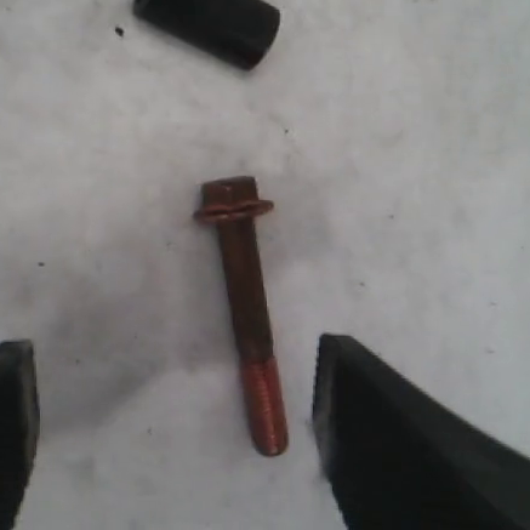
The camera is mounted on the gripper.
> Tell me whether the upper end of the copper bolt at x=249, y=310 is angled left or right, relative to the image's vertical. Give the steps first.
Ends: upper x=227, y=178; lower x=273, y=454
Result: left
